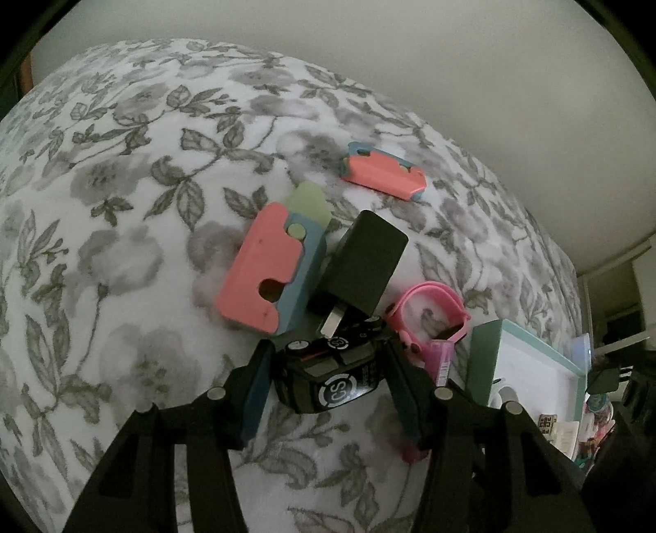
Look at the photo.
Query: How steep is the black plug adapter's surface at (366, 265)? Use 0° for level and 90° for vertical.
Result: 8 degrees
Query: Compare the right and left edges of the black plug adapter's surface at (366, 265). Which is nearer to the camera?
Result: the left edge
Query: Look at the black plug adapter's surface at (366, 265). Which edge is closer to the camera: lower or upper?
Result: the lower edge
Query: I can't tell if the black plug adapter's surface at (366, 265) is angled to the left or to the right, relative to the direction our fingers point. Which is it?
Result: to the right
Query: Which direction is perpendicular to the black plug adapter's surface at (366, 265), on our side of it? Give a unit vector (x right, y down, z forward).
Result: [0.28, -0.25, -0.93]
